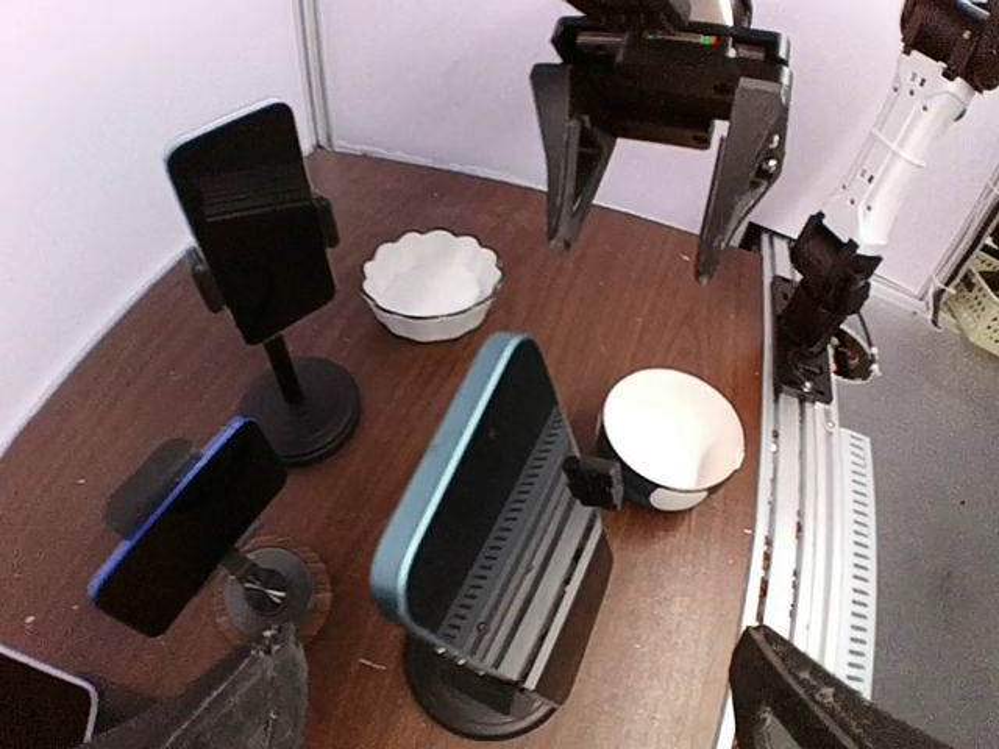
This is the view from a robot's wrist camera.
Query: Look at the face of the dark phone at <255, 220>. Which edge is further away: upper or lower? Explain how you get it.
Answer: Normal (right, down, forward): x=0.66, y=0.60, z=-0.46
Result: lower
